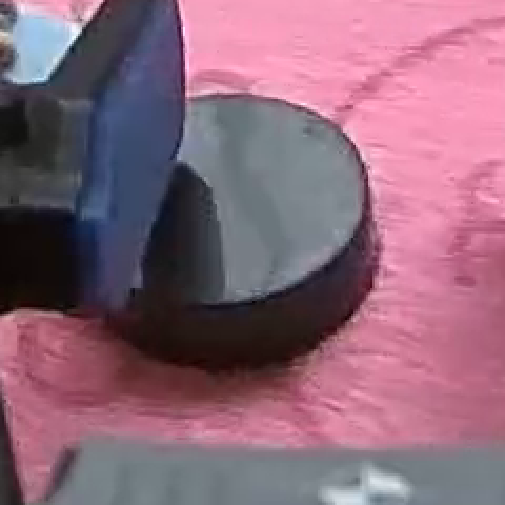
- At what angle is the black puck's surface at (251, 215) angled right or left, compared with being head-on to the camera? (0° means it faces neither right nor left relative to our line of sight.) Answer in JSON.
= {"direction": "left", "degrees": 9}
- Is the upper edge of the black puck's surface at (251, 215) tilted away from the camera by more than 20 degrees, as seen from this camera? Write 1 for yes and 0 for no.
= 1
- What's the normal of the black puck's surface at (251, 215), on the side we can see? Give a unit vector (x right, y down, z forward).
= x=-0.12, y=-0.61, z=-0.78
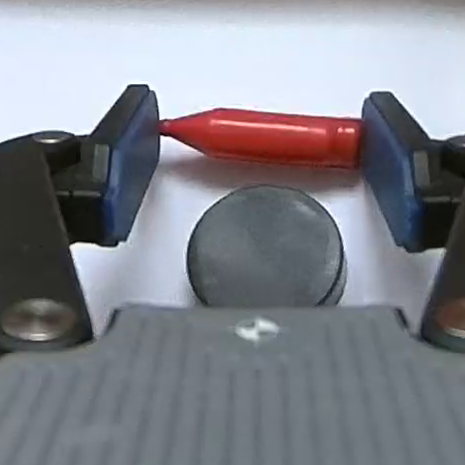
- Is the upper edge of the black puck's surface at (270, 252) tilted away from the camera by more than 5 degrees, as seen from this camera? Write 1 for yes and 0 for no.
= 1
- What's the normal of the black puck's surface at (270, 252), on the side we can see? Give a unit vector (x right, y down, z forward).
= x=-0.17, y=-0.35, z=-0.92
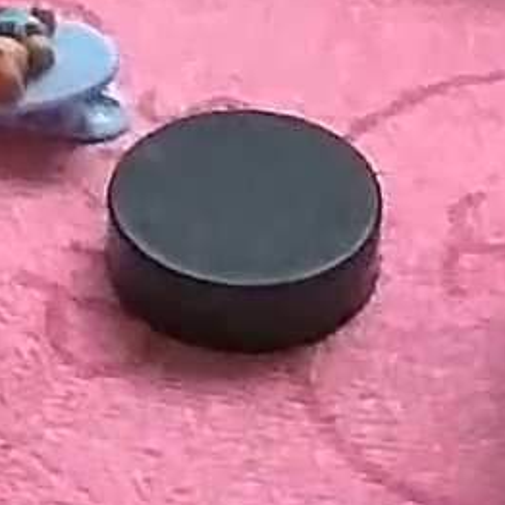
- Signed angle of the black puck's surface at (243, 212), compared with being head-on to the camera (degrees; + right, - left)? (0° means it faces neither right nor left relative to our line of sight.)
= 3
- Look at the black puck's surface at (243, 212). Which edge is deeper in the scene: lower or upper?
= The upper edge.
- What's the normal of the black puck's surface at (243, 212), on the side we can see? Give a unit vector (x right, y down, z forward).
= x=0.04, y=-0.70, z=-0.72
